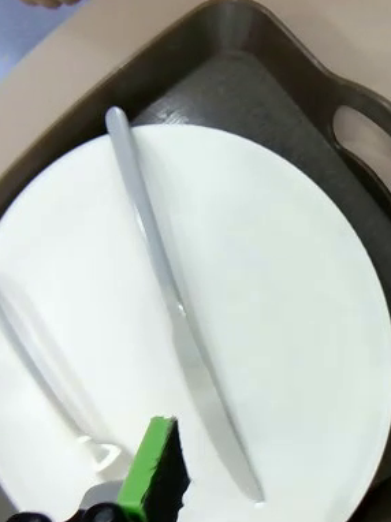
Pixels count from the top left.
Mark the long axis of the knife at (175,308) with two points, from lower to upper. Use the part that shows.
(253,504) and (113,107)
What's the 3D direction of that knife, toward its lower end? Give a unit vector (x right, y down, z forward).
(0.33, 0.94, -0.08)
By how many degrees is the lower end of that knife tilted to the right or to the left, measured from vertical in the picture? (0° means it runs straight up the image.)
20° right.
